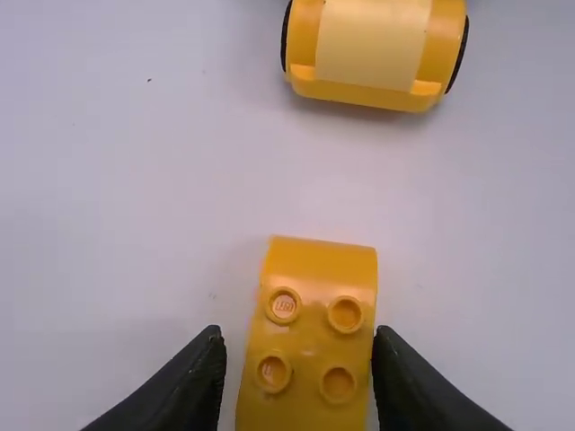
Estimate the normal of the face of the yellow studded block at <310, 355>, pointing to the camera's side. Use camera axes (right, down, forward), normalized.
[-0.07, -0.30, -0.95]
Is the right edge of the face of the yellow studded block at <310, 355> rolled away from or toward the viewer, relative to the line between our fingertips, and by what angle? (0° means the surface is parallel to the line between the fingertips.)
Toward the viewer by 2°.
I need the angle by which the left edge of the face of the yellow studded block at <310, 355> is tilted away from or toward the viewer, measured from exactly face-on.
0°.
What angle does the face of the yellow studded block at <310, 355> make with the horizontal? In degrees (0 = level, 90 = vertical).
2°.
